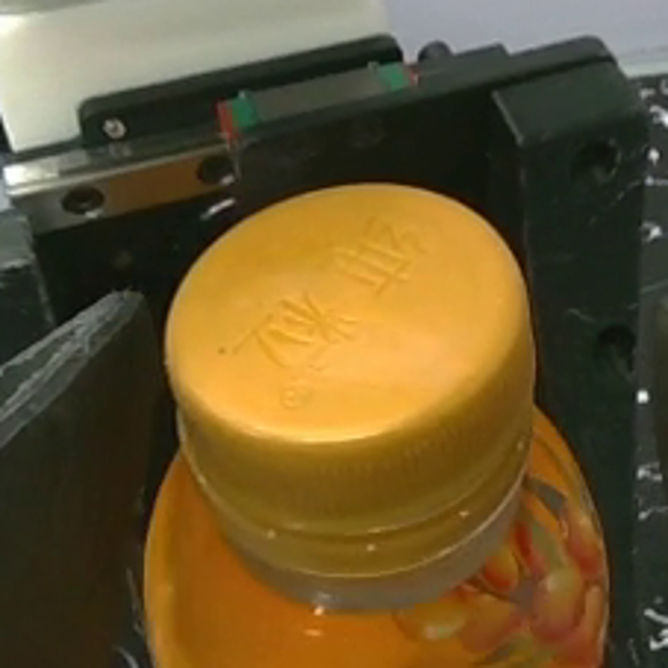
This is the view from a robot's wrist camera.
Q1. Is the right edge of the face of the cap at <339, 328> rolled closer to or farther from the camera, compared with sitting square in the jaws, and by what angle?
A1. 5° closer

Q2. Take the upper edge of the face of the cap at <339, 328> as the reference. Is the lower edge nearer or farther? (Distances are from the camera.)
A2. nearer

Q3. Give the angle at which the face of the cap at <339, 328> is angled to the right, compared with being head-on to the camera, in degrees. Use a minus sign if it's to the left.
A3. -10

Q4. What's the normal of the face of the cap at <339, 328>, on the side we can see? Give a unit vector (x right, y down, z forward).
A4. (-0.14, -0.62, -0.77)

